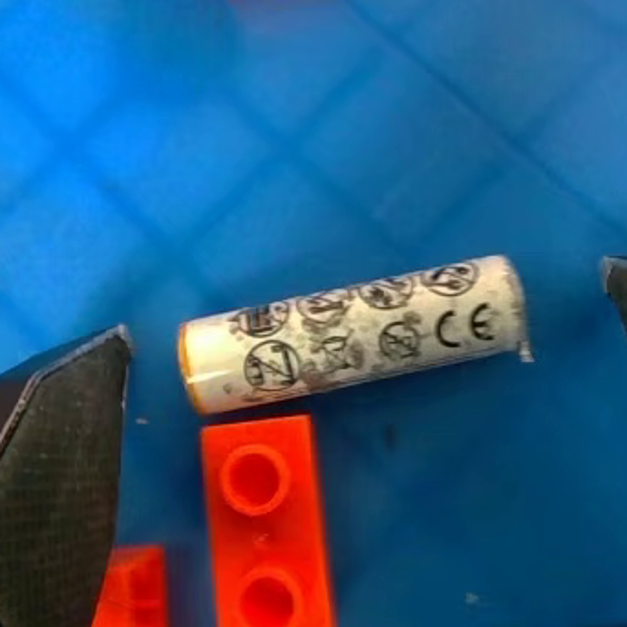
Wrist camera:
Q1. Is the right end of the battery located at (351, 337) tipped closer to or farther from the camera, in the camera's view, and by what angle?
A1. closer by 1 degree

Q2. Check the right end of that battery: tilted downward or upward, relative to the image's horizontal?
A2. up

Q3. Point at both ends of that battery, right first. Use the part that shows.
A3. (524, 298) and (182, 375)

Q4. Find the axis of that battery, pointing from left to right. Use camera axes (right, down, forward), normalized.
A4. [0.97, -0.22, -0.06]

